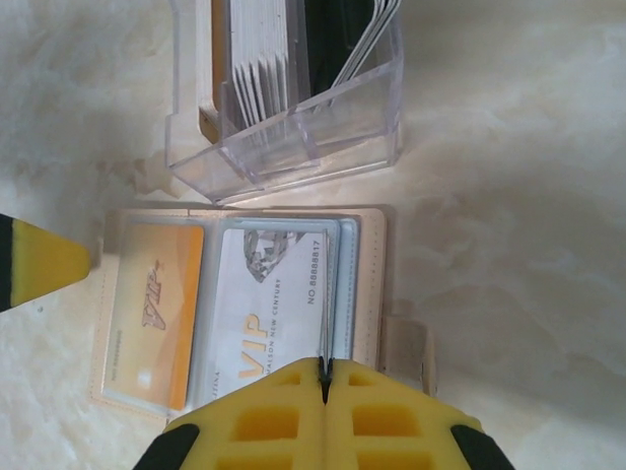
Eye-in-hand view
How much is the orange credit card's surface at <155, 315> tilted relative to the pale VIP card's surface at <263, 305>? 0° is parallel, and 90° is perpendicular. 6 degrees
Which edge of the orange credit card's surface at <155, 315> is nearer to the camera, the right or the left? right
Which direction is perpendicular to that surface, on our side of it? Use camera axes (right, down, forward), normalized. (-0.51, -0.18, -0.84)
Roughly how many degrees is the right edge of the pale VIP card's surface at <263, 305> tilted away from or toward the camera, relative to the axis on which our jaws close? toward by 25 degrees
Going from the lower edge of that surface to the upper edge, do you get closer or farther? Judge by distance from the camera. farther
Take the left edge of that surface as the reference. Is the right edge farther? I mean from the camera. no
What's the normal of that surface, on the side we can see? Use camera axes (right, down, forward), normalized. (-0.45, -0.26, -0.85)
